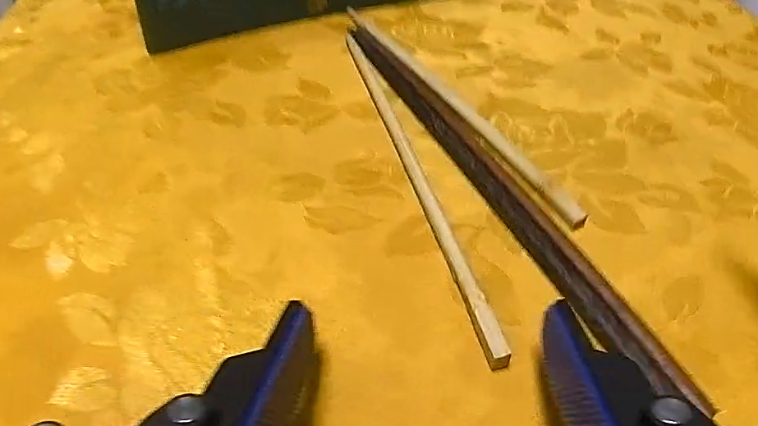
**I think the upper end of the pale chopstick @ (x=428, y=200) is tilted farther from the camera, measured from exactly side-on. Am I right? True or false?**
true

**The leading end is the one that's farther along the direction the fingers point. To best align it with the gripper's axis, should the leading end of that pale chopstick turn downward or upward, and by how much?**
turn it 27 deg downward

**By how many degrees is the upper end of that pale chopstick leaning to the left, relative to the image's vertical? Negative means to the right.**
25

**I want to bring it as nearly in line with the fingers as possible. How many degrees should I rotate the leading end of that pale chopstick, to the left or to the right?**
turn it 19 deg to the right

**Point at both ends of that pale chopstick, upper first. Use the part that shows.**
(x=350, y=34) and (x=506, y=366)

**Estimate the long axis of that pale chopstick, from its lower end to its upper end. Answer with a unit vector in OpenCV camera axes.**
[-0.24, -0.68, 0.70]

